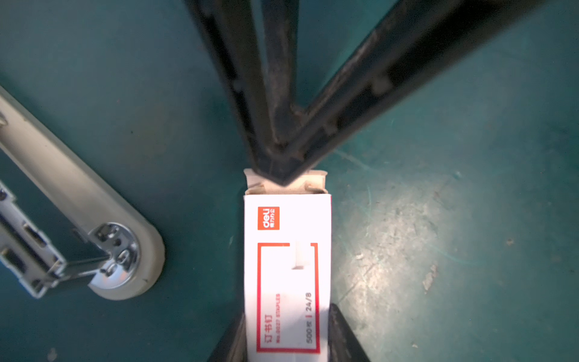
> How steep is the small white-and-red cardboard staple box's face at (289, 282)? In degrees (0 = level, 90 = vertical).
1 deg.
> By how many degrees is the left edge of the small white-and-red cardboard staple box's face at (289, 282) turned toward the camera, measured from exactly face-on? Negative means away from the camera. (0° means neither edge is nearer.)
-1
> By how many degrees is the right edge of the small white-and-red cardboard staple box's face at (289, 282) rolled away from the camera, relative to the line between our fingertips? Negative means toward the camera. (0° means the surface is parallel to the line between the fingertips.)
-2
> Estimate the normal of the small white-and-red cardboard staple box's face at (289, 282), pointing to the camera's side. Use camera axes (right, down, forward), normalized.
x=-0.01, y=-0.15, z=-0.99
